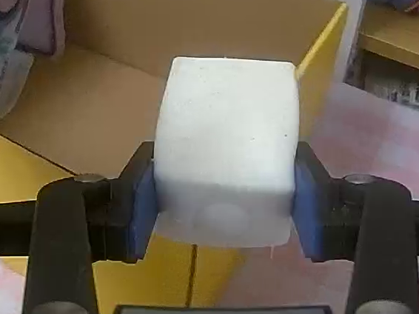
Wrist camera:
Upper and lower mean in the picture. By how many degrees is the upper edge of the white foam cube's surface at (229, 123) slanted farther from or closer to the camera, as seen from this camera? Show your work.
Normal (right, down, forward): (-0.02, -0.55, -0.83)
Result: 37 degrees farther
